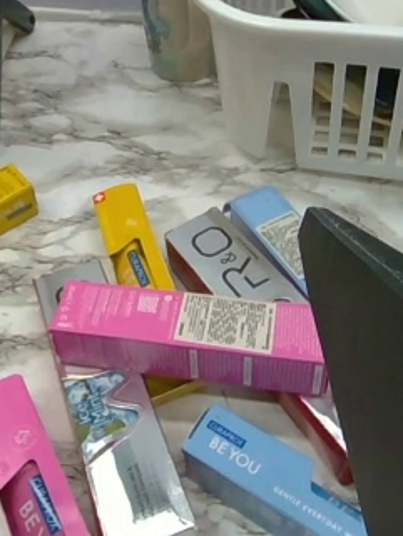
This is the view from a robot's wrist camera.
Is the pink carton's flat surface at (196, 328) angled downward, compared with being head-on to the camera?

No

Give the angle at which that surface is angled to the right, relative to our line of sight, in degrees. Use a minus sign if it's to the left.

-3

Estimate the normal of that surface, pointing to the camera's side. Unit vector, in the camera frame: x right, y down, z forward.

[-0.04, -0.57, -0.82]

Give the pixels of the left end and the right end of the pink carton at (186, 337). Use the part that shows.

(50, 318) and (326, 357)

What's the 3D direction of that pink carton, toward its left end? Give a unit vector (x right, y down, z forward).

[-0.99, -0.11, 0.11]

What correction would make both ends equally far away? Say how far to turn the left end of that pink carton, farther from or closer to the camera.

Turn it 7 deg closer to the camera

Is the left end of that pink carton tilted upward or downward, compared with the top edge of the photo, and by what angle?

8 deg up

